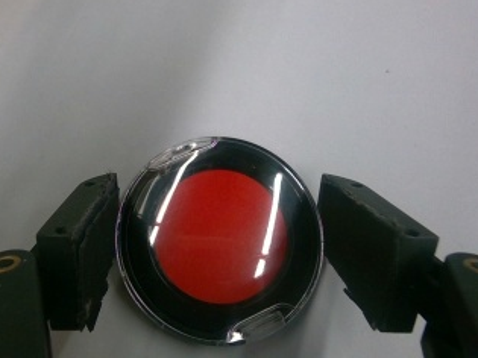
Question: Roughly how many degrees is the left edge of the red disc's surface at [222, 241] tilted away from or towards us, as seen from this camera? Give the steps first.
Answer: Normal (right, down, forward): (0.12, -0.26, -0.96)
Result: 4° towards us.

